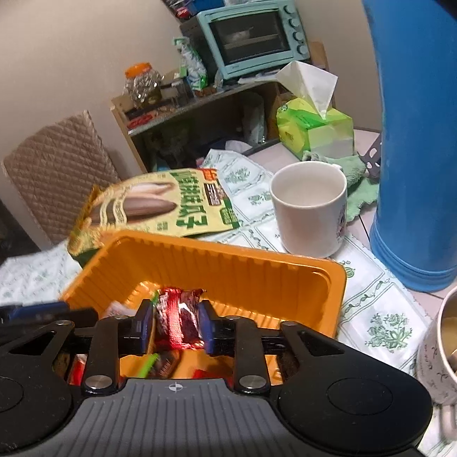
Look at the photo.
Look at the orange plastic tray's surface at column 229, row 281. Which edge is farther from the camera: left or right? left
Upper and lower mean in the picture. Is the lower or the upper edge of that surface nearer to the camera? upper
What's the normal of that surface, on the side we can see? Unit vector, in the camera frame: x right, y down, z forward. (-0.45, 0.46, -0.77)
